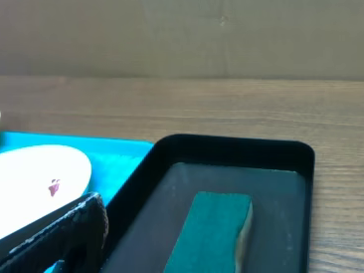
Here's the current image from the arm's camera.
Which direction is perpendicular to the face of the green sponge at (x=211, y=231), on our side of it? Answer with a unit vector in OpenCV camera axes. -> x=-0.16, y=-0.83, z=-0.53
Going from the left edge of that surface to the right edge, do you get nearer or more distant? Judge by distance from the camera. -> Nearer
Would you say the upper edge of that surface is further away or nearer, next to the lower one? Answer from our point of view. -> Further away
